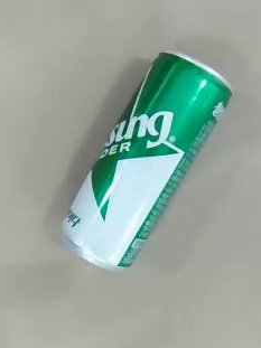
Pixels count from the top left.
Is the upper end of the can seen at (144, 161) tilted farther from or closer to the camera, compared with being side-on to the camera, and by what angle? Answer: Closer to the camera by 4°.
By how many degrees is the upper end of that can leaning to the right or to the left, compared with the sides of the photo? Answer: To the right by 29°.
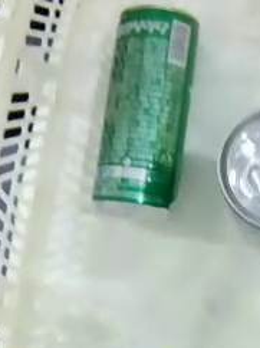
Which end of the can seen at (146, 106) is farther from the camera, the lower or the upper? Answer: The upper end.
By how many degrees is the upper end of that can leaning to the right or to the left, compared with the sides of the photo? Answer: To the right by 8°.
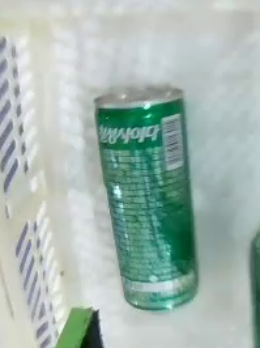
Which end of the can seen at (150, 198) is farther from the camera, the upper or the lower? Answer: The lower end.
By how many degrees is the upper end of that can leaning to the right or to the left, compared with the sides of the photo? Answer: To the left by 8°.
